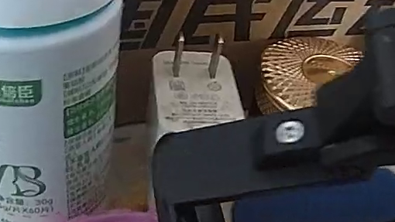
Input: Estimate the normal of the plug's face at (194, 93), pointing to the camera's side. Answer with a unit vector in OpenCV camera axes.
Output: (0.15, -0.74, -0.66)
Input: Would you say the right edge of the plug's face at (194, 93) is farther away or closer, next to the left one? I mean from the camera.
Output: Farther away.
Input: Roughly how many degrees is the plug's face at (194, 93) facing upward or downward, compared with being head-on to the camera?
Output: Upward by 50°.
